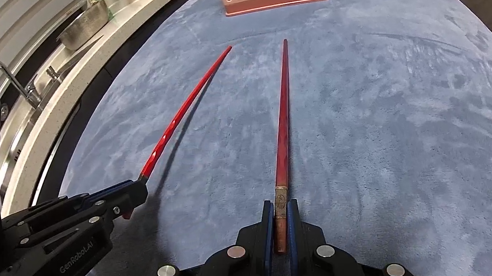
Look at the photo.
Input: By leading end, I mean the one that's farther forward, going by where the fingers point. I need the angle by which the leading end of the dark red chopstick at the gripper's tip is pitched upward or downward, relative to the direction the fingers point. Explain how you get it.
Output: Ends: upper column 286, row 39; lower column 279, row 253
Axis, lower to upper (right, down, forward): (0.13, -0.72, 0.68)
Fingers: (0.15, -0.19, 0.97)
Result: up by 35°
